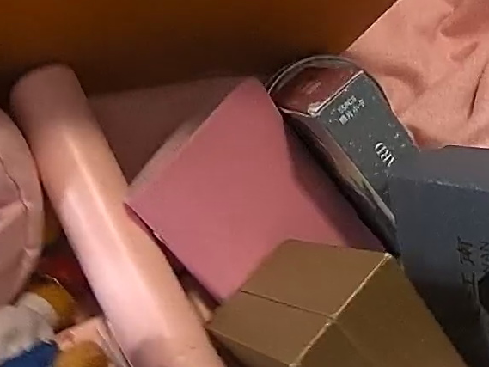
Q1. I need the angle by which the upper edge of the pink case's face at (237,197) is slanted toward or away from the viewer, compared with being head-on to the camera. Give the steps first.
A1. Normal (right, down, forward): (0.45, -0.13, -0.88)
Result: 7° away from the viewer

